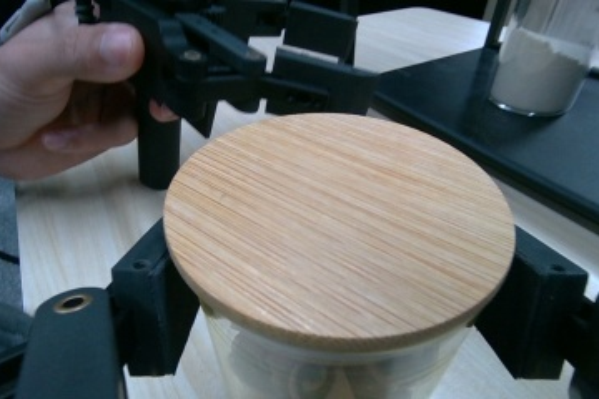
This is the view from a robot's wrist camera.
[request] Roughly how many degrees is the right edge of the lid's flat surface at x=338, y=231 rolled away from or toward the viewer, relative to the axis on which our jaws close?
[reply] toward the viewer by 1 degree
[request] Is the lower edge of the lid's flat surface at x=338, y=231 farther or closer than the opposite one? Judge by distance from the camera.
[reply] closer
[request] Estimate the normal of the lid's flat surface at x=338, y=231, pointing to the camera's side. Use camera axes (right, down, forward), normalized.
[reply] (0.00, -0.74, -0.67)
